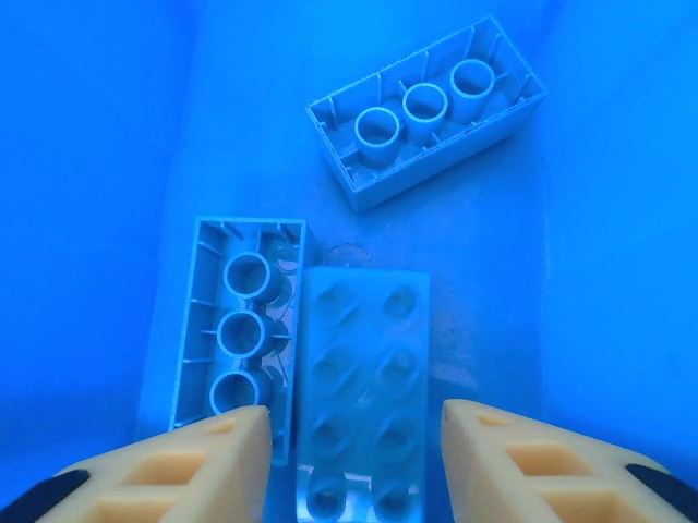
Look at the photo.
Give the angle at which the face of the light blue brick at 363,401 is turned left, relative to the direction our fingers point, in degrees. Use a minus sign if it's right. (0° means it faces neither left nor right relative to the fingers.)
3

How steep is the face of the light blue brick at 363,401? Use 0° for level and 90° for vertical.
12°

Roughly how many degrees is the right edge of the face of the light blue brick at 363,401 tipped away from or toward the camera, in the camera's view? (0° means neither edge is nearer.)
Toward by 1°

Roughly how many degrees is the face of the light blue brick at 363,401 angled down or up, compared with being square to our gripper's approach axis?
Up by 24°

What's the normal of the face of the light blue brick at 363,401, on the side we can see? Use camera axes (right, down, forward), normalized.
(-0.05, 0.02, -1.00)

